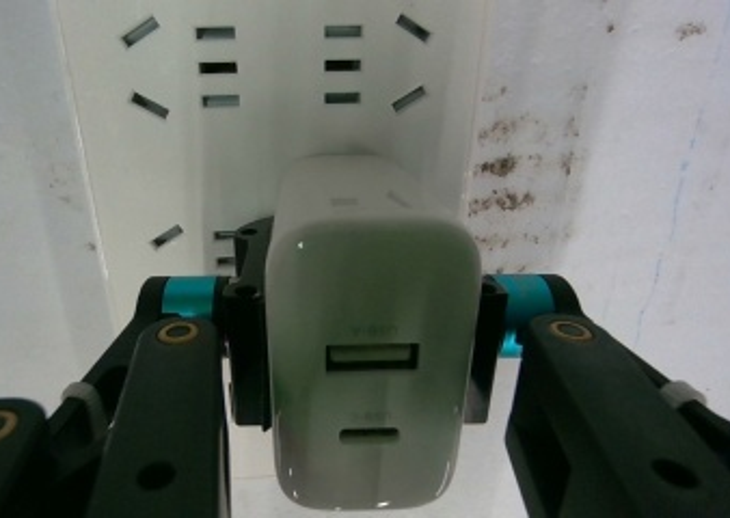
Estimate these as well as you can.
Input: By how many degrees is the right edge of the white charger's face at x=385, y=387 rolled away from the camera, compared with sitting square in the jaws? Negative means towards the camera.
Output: 1
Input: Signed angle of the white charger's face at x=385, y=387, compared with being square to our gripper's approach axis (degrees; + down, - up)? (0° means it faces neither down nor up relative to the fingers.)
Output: 2
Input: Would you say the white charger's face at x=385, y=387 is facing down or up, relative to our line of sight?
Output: Down
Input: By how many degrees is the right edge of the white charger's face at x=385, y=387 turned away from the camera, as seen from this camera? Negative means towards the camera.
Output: 13
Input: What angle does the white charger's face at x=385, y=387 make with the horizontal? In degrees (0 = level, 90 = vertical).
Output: 5 degrees
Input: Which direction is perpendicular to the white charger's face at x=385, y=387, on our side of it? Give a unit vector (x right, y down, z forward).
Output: (0.15, 0.34, -0.93)
